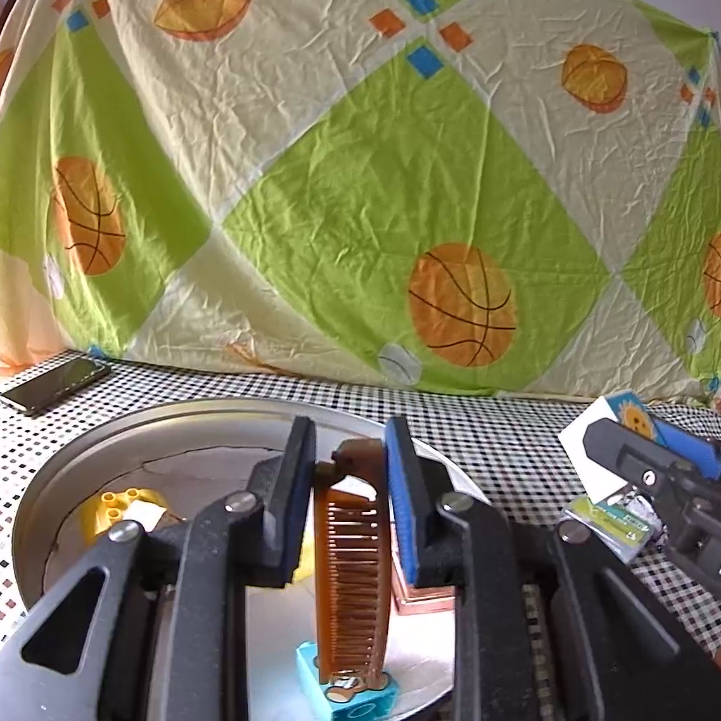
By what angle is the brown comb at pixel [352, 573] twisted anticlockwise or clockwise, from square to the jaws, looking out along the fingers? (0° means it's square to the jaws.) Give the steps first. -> Ends: upper [352, 439]; lower [352, 702]
Axis, lower to upper (right, down, forward): (-0.01, -0.96, 0.28)
Fingers: (-0.04, -0.34, 0.94)
Result: 0°
